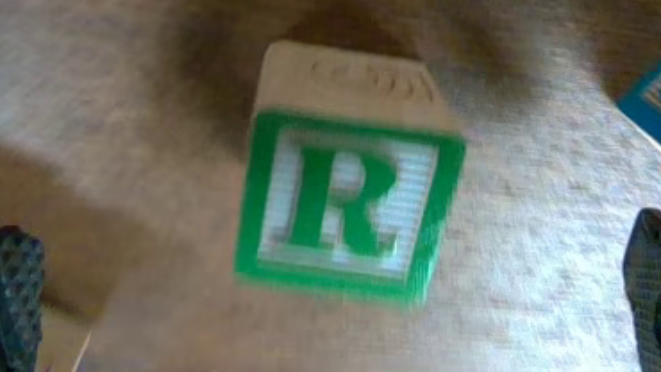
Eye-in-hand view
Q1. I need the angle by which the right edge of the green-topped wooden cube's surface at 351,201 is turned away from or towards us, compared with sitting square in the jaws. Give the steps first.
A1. Normal (right, down, forward): x=0.02, y=0.49, z=-0.87
Line between the fingertips: x=1.00, y=0.01, z=0.03
Result: 0 degrees

